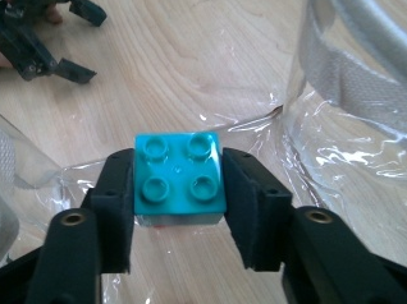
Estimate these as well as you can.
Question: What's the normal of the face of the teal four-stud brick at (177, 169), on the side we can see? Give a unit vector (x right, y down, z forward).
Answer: [0.12, -0.42, -0.90]

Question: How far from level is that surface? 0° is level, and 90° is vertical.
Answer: 7°

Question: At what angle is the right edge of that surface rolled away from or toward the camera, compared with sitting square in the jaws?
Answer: toward by 2°

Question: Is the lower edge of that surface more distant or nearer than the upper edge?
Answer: nearer

